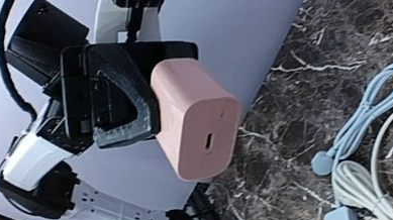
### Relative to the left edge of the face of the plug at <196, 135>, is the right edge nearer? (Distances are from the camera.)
No

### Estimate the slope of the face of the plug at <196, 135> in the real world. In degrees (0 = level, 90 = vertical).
78°

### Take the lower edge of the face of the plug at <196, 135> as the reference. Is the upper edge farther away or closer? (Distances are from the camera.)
Closer

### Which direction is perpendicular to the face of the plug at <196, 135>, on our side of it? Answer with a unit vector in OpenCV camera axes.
[0.37, 0.50, -0.78]

